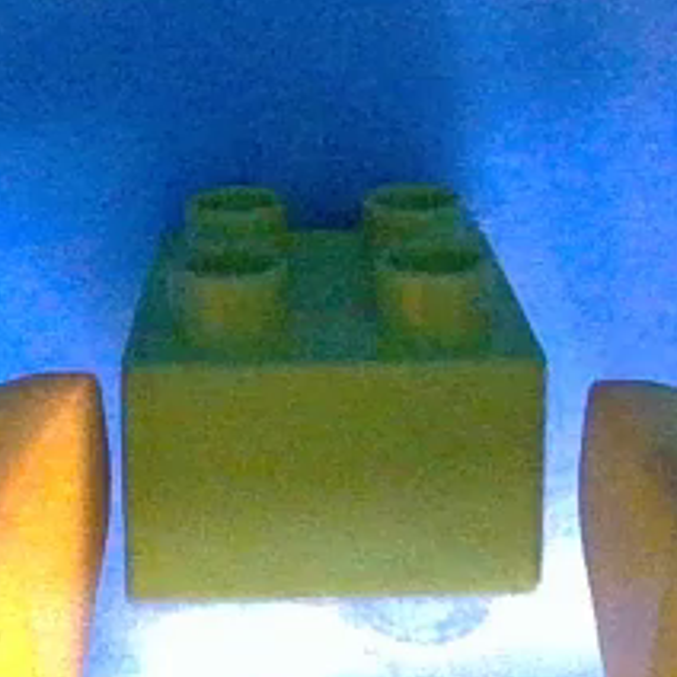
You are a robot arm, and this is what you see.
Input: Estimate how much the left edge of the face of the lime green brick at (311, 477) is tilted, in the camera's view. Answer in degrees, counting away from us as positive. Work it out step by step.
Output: Normal (right, down, forward): x=0.04, y=0.34, z=-0.94
Result: -1
